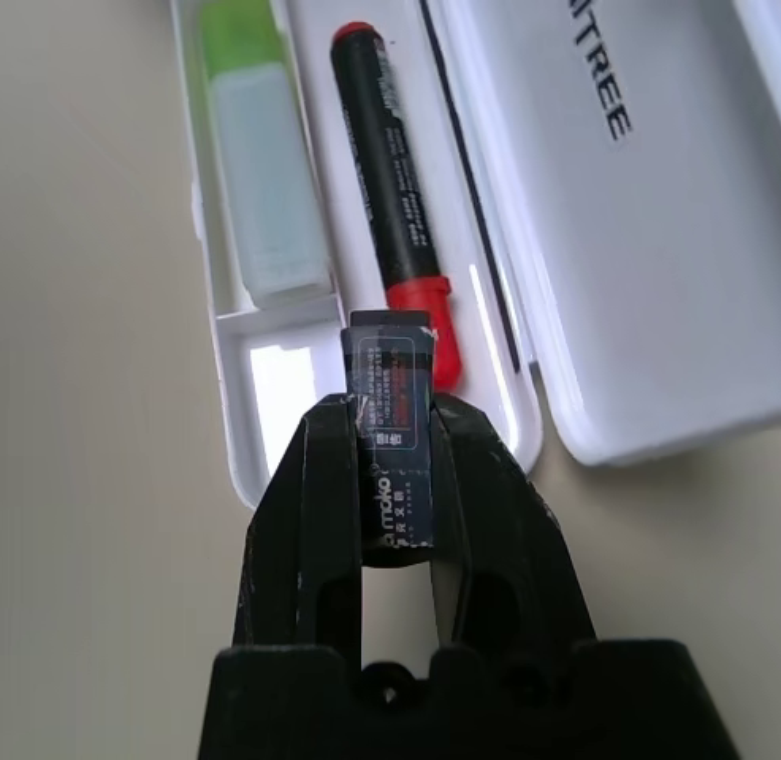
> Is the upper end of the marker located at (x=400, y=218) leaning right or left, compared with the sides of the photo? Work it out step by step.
Ends: upper (x=344, y=25); lower (x=450, y=390)
Result: Left
